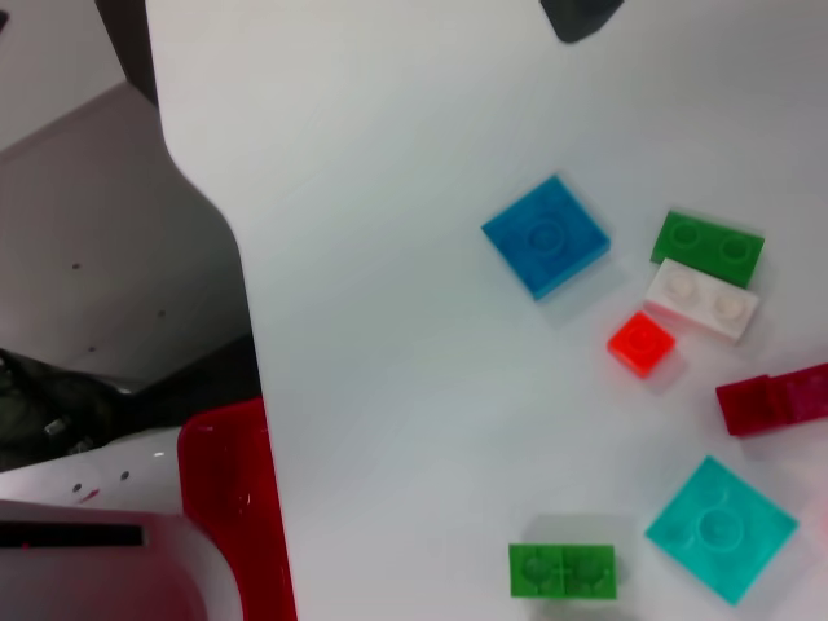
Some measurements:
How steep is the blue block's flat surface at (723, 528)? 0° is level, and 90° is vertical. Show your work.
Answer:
Normal (right, down, forward): x=-0.28, y=-0.26, z=-0.92
Up: x=-0.22, y=-0.28, z=-0.93
Result: 3 degrees
